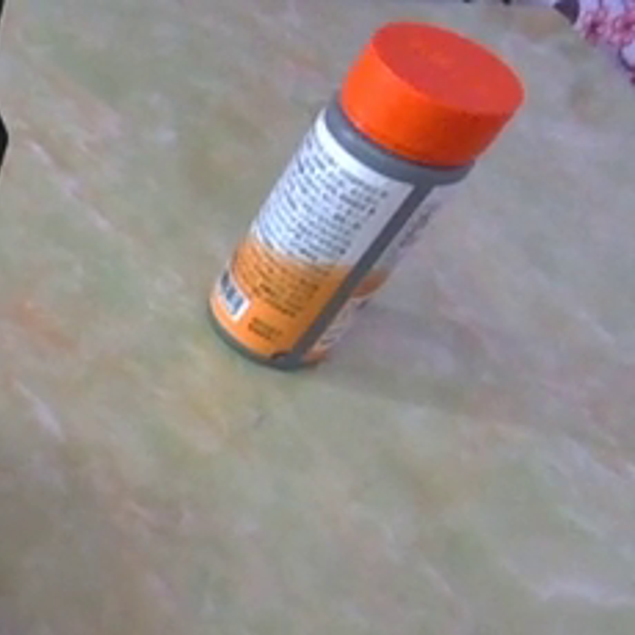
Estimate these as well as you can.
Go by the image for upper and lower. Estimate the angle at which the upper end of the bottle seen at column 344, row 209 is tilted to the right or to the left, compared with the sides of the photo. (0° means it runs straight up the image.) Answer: To the right by 36 degrees.
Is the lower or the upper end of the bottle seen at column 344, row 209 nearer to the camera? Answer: The upper end.
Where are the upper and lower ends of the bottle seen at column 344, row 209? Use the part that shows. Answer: column 469, row 40 and column 240, row 351
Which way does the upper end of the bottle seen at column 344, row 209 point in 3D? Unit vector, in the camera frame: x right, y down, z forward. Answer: x=0.50, y=-0.71, z=-0.50
